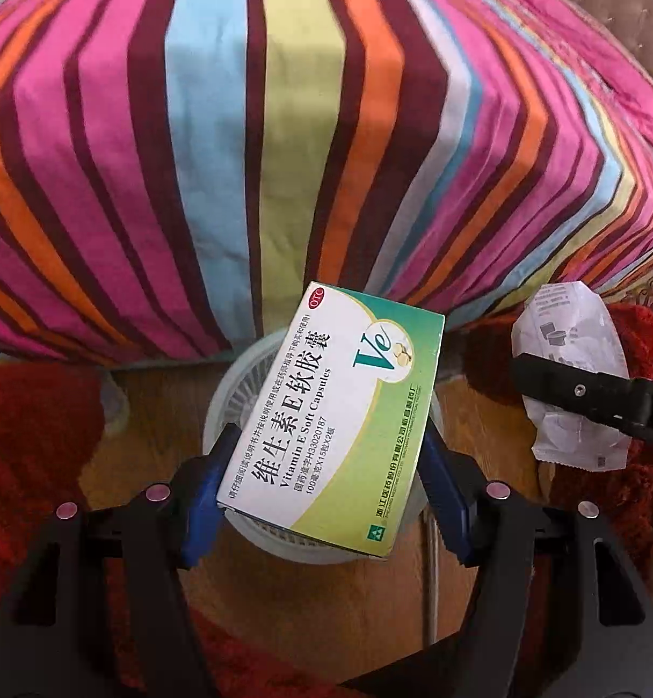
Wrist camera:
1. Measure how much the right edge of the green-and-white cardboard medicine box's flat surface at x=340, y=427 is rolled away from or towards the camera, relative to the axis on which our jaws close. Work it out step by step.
Normal (right, down, forward): [0.03, -0.46, -0.89]
Line between the fingertips: [1.00, 0.01, 0.01]
Result: 1° away
